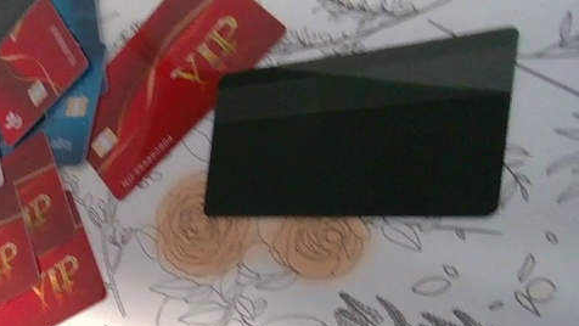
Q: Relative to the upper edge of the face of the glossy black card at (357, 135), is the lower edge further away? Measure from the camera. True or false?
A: False
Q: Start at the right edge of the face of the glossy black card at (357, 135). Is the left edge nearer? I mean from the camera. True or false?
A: False
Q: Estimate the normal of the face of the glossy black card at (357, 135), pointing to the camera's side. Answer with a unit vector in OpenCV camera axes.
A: (-0.24, -0.31, -0.92)
